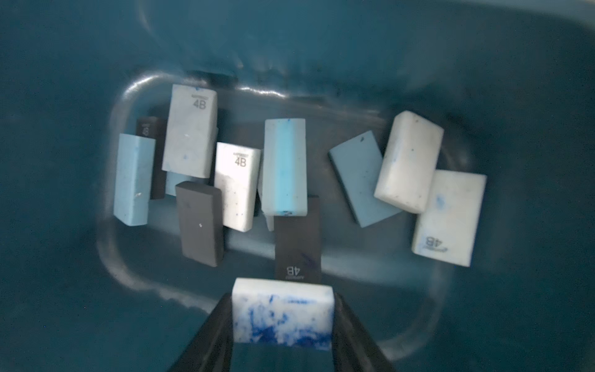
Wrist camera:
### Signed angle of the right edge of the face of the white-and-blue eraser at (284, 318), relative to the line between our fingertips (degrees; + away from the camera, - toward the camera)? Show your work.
Normal (right, down, forward): [0.02, 0.06, -1.00]
Line between the fingertips: [1.00, 0.01, 0.06]
Result: -2

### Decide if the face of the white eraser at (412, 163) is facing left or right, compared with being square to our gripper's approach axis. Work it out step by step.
Normal (right, down, forward): [0.22, 0.02, -0.97]
Fingers: [-0.05, -0.45, 0.89]
Result: right

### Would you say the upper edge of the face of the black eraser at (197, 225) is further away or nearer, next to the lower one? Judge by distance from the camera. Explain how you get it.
Normal (right, down, forward): [-0.14, 0.31, -0.94]
Result: nearer

